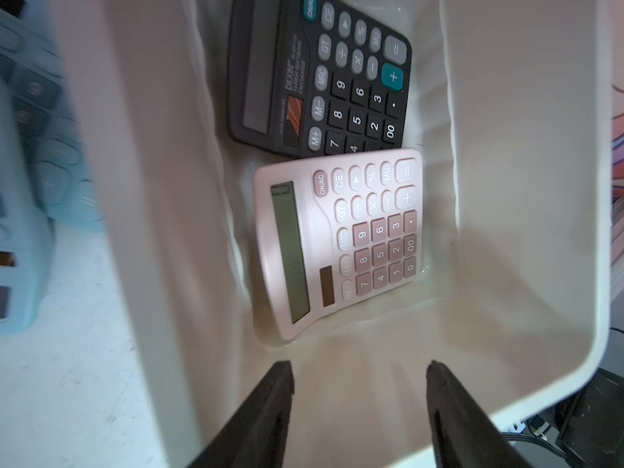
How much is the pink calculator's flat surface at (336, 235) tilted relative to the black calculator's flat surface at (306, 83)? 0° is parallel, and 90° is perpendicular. 8°
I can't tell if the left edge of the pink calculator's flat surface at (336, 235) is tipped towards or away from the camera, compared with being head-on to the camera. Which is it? towards
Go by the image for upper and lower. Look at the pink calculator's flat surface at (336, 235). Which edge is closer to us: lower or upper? upper
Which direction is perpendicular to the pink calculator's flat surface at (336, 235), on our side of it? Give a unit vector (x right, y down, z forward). x=0.37, y=0.21, z=-0.90
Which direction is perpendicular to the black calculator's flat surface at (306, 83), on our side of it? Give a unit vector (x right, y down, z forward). x=0.25, y=0.16, z=-0.96
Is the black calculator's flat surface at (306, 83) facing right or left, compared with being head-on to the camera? right
